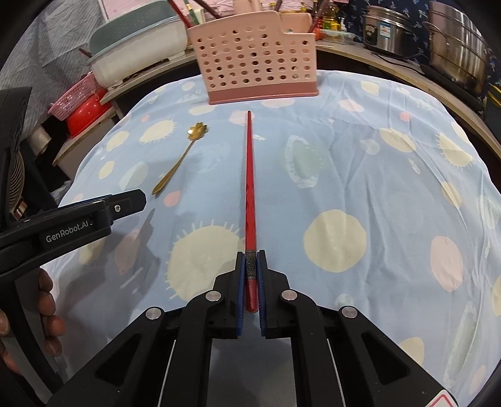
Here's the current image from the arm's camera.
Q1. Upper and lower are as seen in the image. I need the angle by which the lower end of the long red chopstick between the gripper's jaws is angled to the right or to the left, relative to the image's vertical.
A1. 1° right

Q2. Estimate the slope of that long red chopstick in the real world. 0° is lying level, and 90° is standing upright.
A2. 3°

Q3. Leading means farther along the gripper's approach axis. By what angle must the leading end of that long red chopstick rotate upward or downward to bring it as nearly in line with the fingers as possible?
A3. turn it 38° down

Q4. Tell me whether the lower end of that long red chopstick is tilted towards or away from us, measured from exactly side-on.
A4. towards

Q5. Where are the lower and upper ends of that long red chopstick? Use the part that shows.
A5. <251, 312> and <249, 110>

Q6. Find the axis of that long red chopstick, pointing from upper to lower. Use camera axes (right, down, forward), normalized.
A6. x=0.01, y=0.77, z=-0.64

